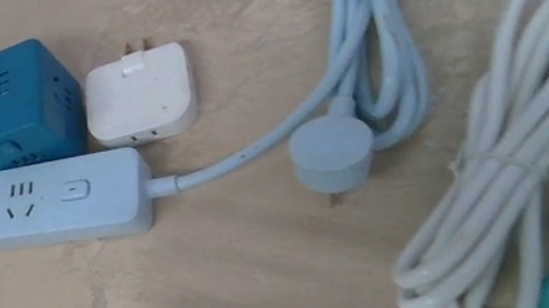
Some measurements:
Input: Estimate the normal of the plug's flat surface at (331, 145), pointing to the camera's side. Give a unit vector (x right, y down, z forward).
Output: (-0.23, -0.63, -0.75)
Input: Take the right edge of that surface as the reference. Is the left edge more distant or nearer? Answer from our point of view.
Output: More distant
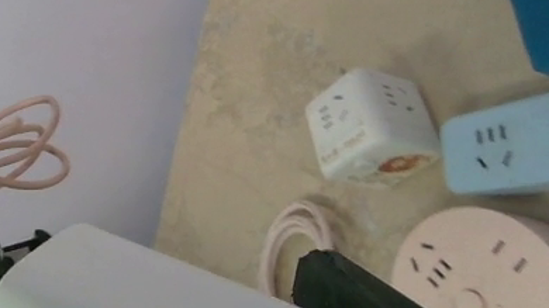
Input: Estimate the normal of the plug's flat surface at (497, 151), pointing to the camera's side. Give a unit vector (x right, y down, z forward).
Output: (-0.80, -0.16, -0.58)
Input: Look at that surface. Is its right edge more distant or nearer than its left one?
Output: Nearer
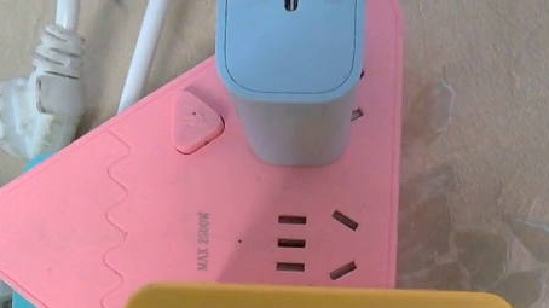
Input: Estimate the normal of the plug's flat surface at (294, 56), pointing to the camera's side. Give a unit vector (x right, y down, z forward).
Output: (-0.12, -0.26, -0.96)
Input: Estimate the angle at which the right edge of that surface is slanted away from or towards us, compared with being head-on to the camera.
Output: Towards us by 5°
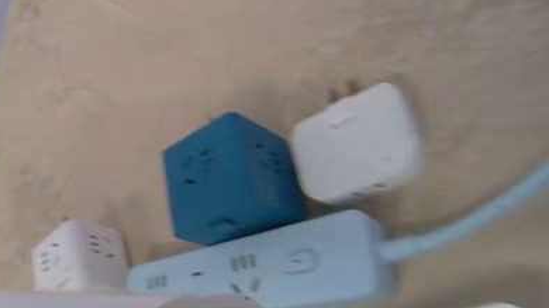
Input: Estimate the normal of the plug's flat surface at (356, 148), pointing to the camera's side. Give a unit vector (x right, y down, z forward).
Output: (-0.54, -0.29, -0.79)
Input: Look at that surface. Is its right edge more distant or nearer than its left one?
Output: Nearer
